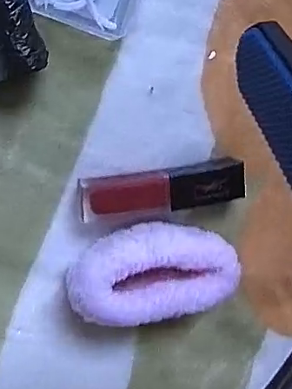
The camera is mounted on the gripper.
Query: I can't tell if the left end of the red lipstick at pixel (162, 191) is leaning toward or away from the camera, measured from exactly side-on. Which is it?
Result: Toward the camera.
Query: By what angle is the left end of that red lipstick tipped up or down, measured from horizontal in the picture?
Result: Down by 8°.
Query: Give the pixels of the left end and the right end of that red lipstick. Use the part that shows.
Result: (79, 200) and (244, 176)
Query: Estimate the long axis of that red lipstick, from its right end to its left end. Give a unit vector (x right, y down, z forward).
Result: [-0.99, 0.11, -0.12]
